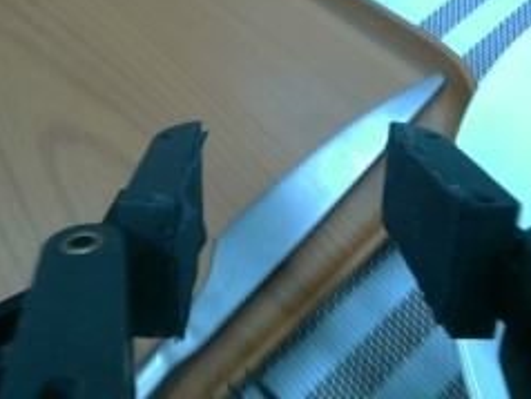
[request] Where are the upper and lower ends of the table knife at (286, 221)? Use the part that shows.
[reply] (427, 64) and (133, 389)
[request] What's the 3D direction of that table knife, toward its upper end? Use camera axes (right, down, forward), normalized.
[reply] (0.67, -0.70, 0.24)
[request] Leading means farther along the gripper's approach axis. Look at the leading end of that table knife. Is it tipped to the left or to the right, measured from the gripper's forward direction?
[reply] To the right
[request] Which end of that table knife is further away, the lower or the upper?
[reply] The upper end
